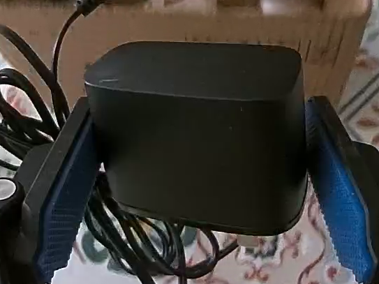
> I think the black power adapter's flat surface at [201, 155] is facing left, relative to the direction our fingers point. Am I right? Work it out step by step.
Normal (right, down, forward): (-0.29, 0.49, -0.82)
Fingers: (0.03, -0.56, 0.83)
Result: yes
